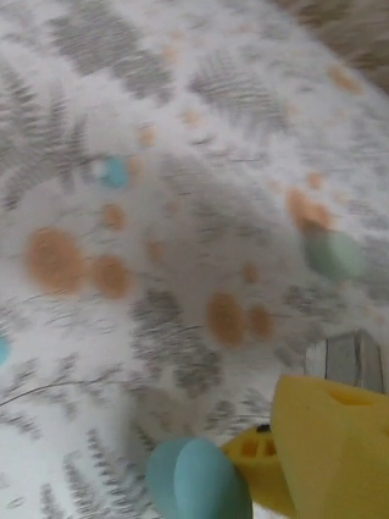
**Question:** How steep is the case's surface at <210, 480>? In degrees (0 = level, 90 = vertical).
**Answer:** 7°

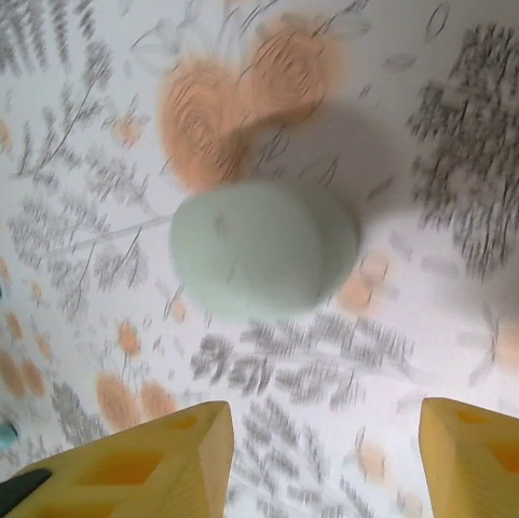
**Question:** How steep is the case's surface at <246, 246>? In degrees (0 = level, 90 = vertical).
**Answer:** 4°

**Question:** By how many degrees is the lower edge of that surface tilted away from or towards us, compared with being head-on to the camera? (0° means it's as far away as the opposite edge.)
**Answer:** 12° away

